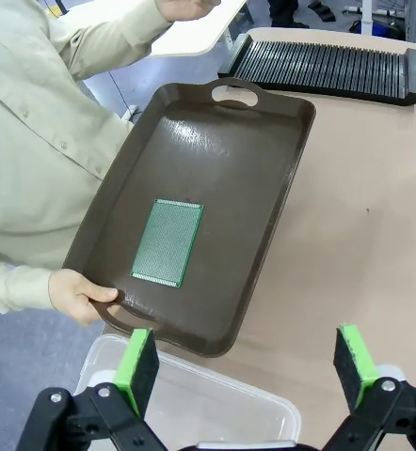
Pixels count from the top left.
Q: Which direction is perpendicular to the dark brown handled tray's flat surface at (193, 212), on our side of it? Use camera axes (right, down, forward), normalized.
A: (-0.31, -0.37, -0.87)
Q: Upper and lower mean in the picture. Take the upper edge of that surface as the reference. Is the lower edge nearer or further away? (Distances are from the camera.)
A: Nearer.
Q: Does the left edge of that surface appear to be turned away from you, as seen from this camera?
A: Yes.
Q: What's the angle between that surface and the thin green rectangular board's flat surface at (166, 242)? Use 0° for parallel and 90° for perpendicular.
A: 0 degrees.
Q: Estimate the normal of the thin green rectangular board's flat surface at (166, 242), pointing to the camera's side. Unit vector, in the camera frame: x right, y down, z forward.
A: (-0.31, -0.38, -0.87)
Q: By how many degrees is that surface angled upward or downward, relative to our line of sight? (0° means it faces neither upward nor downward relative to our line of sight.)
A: 22 degrees up.
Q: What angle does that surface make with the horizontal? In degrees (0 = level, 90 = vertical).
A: 3 degrees.
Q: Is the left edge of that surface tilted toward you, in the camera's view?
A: No.
